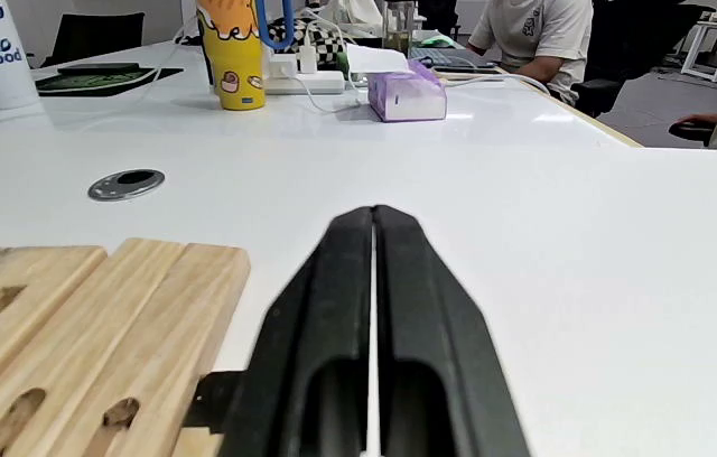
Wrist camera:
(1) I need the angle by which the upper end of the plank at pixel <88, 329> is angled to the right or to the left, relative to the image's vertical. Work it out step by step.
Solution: Ends: upper <160, 233>; lower <2, 455>
Result: 35 deg right
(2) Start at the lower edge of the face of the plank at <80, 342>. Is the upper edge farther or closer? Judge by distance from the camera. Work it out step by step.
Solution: Normal (right, down, forward): [0.05, -0.82, -0.57]
Result: farther
